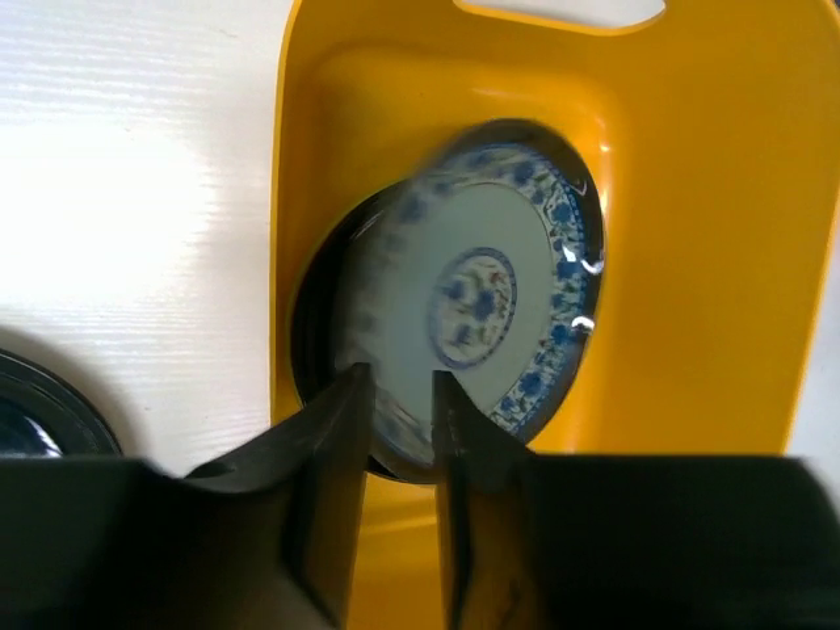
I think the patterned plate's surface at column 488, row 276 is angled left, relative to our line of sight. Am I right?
no
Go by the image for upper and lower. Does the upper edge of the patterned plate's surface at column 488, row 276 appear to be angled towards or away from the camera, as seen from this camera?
towards the camera
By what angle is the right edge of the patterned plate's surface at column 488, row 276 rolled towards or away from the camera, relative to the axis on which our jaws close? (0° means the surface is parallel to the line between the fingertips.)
21 degrees away from the camera
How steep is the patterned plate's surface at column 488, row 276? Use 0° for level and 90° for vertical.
6 degrees
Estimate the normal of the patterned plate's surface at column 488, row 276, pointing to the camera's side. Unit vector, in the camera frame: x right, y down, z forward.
[0.35, 0.32, -0.88]
